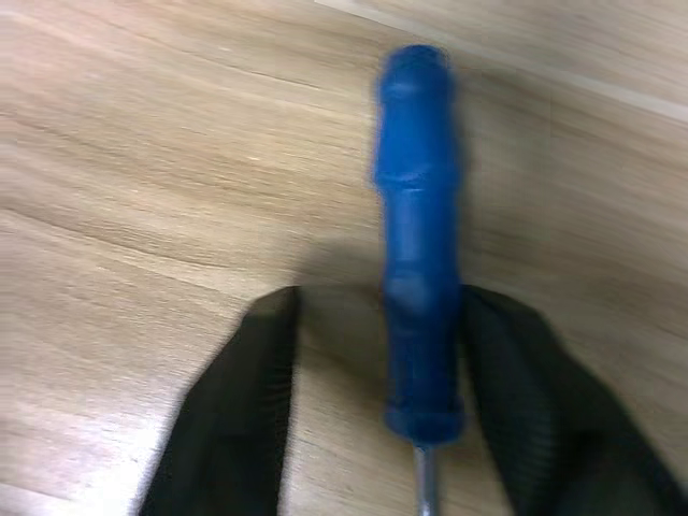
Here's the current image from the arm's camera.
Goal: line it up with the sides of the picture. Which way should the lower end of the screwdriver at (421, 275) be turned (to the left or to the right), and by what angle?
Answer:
turn it 2 degrees to the left
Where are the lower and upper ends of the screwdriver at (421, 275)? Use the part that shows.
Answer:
(426, 515) and (413, 45)
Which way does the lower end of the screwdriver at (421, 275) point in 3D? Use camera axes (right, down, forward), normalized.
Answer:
(0.03, 1.00, -0.01)
